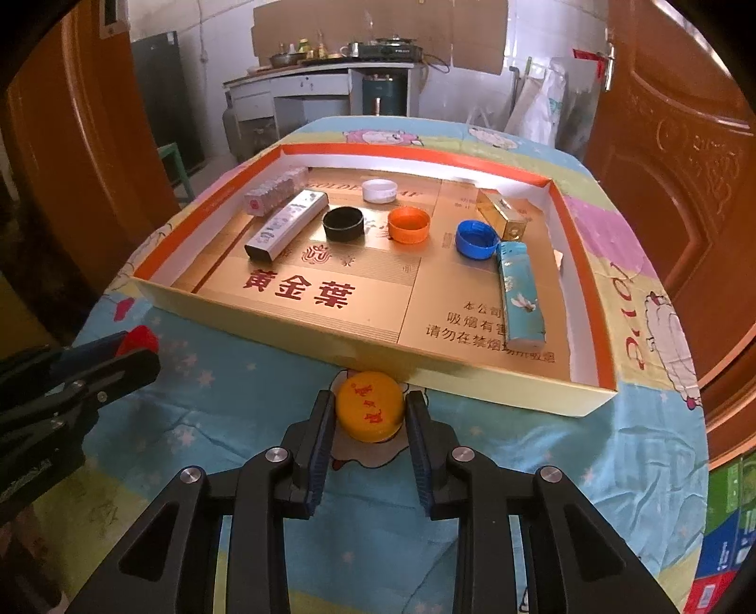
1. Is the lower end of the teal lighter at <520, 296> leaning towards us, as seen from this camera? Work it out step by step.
Ends: lower <526, 352>; upper <510, 240>
Axis, upper to lower (right, down, forward): (-0.18, 0.79, -0.58)
Result: Yes
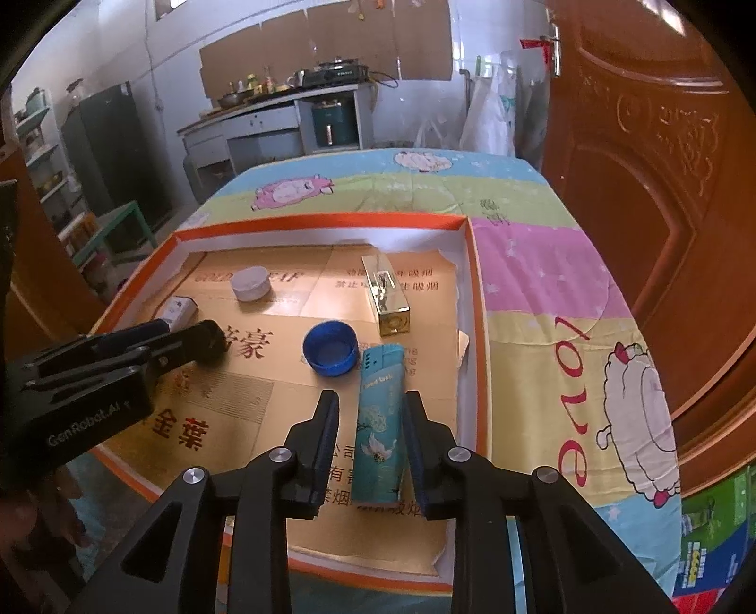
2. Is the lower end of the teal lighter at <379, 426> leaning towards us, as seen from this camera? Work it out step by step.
Ends: lower <376, 508>; upper <382, 344>
Axis, upper to lower (right, down, forward): (-0.03, 0.77, -0.64)
Result: Yes
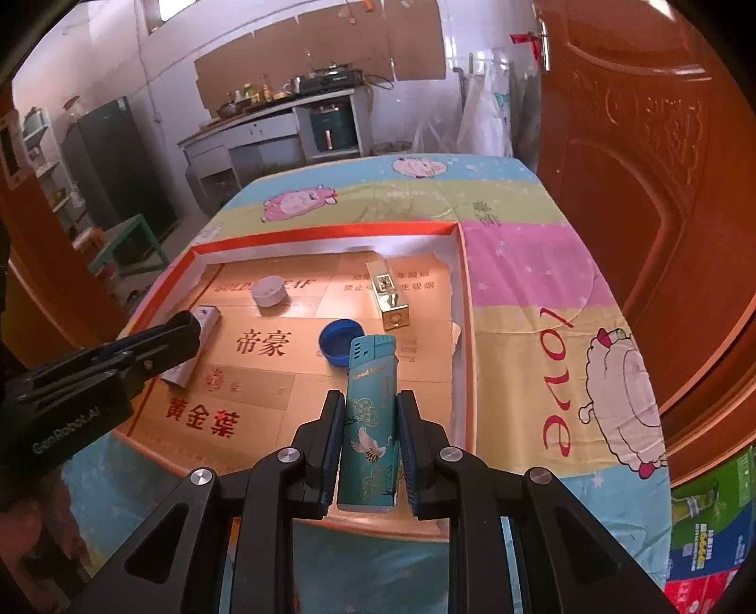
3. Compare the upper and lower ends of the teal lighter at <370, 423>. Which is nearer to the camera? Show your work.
Ends: upper <373, 334>; lower <367, 512>
Axis, lower to upper (right, down, forward): (0.01, -0.67, 0.74)
Result: The lower end
